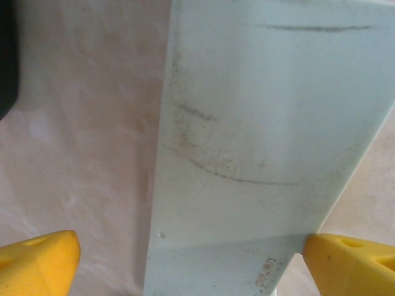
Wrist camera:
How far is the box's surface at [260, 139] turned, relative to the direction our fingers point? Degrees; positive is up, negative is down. 1
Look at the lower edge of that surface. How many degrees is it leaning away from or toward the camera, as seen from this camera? 22 degrees away.
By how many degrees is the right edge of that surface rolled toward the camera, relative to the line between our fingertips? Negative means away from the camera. 15
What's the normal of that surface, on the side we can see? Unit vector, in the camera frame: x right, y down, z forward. (-0.25, 0.40, -0.88)
